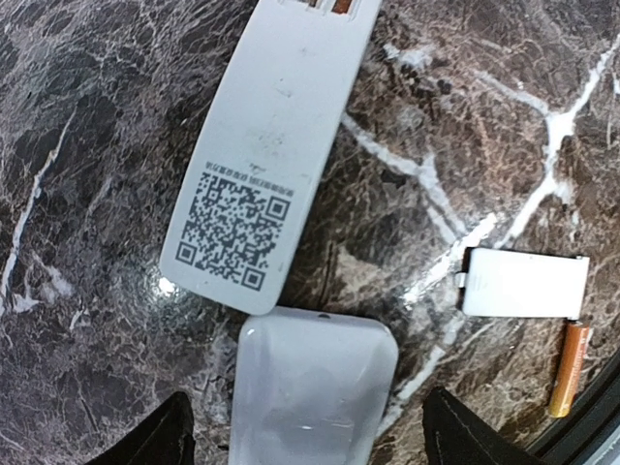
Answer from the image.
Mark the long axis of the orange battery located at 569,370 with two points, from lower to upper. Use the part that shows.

556,417 and 578,322

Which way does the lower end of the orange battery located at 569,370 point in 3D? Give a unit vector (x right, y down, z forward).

x=-0.02, y=1.00, z=0.02

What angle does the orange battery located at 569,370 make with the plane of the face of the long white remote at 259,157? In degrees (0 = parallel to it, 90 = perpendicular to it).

1 degree

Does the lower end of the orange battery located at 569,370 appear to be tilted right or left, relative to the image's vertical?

Left

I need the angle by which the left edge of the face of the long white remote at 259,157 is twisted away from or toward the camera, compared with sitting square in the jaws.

Away from the camera by 1 degree

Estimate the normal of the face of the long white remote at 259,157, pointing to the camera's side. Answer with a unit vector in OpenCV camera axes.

x=0.00, y=0.04, z=-1.00

